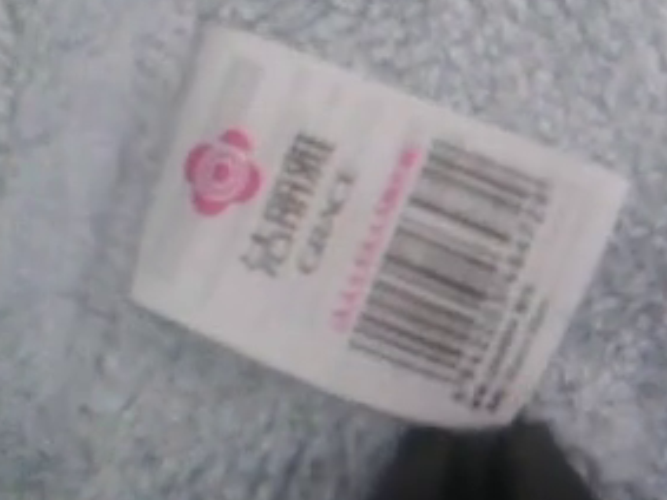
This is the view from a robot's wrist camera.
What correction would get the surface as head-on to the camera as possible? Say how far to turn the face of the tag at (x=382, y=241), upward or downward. Turn it 2 deg down.
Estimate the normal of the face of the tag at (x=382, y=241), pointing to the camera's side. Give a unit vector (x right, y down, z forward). (-0.02, -0.04, -1.00)
